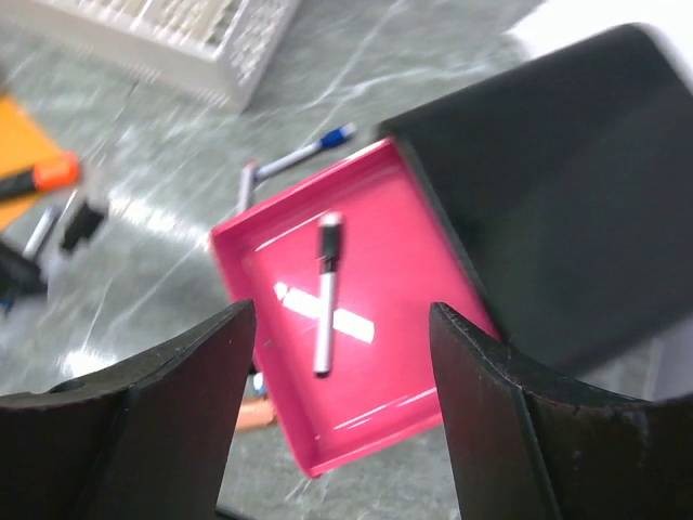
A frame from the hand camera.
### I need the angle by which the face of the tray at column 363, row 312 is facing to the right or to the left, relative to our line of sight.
to the left by 7°

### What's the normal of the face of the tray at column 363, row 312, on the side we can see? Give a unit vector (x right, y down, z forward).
x=-0.16, y=-0.11, z=-0.98

